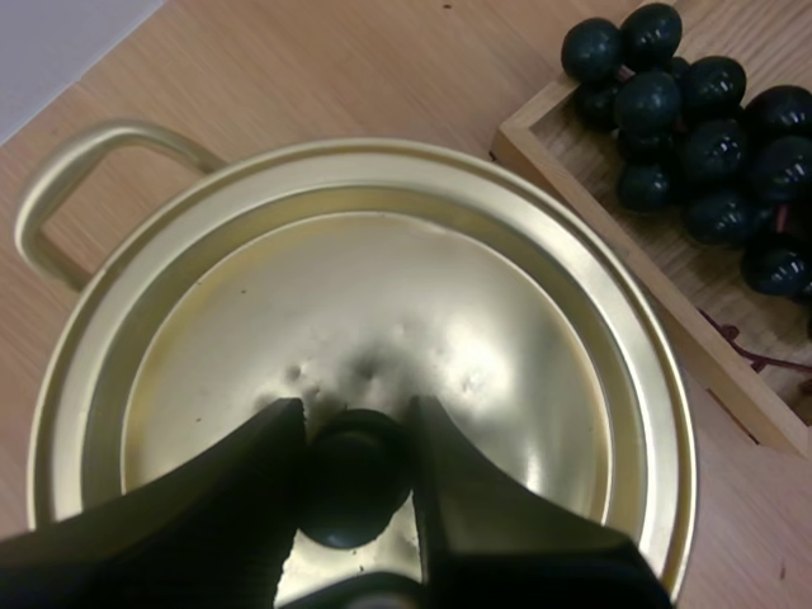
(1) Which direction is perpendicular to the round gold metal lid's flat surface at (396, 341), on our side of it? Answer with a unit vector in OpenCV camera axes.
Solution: (-0.06, -0.06, -1.00)
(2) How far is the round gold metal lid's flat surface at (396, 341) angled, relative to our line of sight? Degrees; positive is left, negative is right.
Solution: 5
